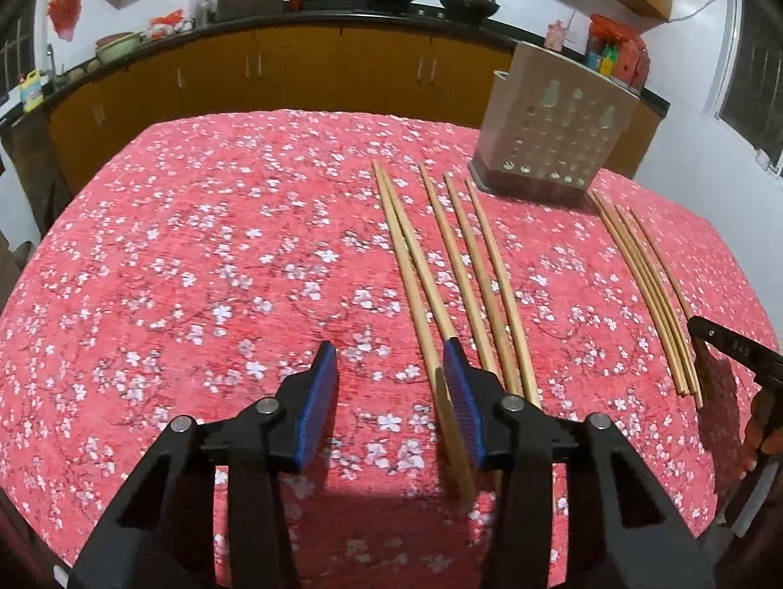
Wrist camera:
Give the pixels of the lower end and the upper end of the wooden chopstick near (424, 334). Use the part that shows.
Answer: (469, 504) and (375, 163)
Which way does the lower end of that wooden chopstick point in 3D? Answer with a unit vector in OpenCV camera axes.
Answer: [0.19, 0.81, -0.56]
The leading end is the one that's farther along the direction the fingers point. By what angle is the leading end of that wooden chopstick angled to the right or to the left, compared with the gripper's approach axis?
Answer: Left by 13°
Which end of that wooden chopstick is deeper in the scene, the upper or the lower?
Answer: Upper
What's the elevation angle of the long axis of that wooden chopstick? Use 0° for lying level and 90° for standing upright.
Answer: 0°
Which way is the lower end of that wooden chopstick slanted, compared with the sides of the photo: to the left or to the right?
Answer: Right
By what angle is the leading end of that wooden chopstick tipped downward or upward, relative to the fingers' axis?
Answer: Up by 35°
